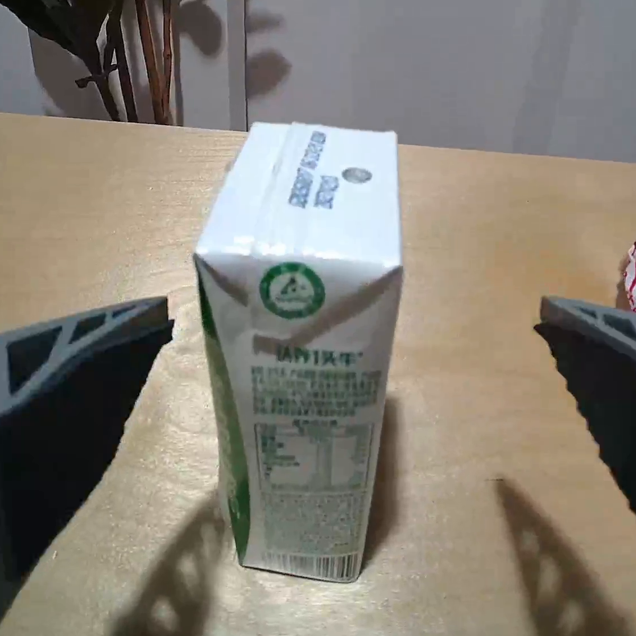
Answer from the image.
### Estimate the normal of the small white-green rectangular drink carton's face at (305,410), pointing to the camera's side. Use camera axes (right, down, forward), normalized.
(-0.08, 0.70, -0.71)

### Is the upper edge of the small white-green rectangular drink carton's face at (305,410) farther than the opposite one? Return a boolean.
False

